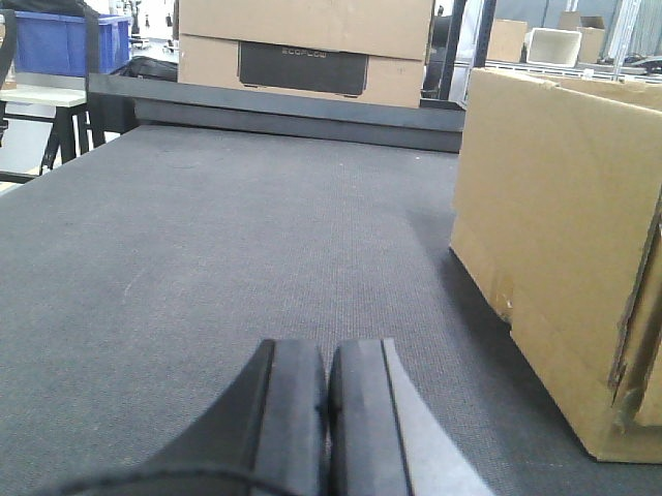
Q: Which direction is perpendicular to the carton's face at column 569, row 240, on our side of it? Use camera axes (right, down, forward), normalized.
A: (-1.00, 0.01, -0.06)
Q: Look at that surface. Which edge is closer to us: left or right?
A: right
